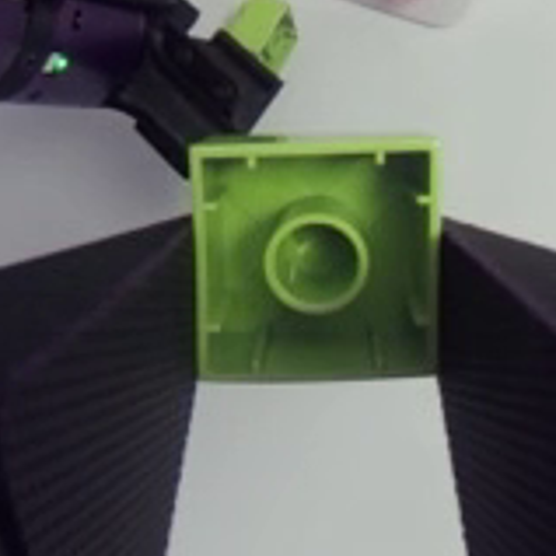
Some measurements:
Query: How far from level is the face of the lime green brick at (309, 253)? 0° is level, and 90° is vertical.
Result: 30°
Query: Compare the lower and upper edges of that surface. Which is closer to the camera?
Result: Upper
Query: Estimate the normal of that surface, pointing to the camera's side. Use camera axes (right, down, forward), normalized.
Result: x=-0.04, y=0.19, z=-0.98
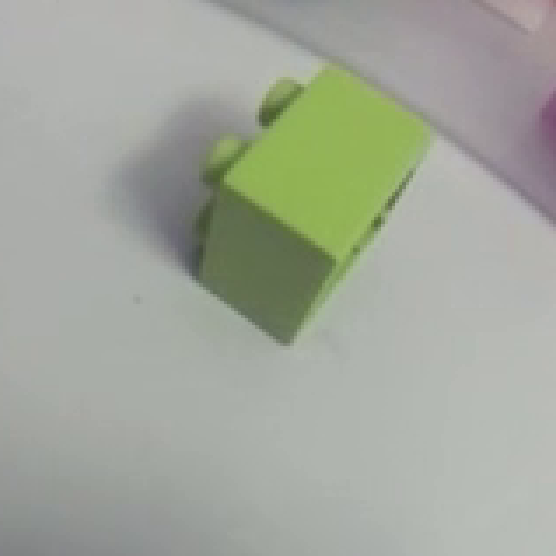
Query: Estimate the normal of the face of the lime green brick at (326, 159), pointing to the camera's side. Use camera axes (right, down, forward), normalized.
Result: x=0.22, y=-0.42, z=-0.88
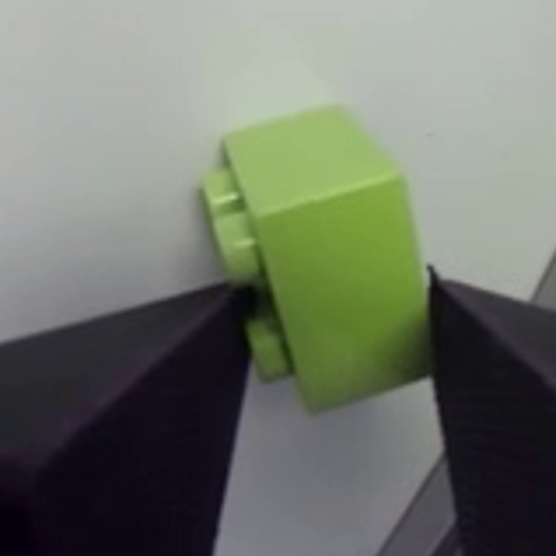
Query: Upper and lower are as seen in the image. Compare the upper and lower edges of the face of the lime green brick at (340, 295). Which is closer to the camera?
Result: Upper
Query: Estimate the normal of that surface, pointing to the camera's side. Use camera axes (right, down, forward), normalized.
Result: x=0.11, y=0.40, z=-0.91
